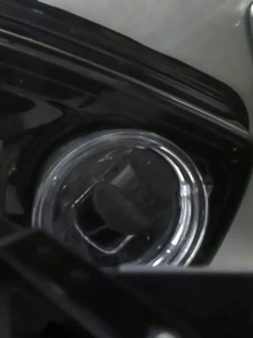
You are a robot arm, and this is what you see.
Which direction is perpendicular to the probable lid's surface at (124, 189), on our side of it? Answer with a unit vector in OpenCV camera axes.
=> x=0.28, y=0.40, z=-0.87
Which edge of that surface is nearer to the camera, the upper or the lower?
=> the upper edge
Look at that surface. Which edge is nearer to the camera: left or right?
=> the left edge
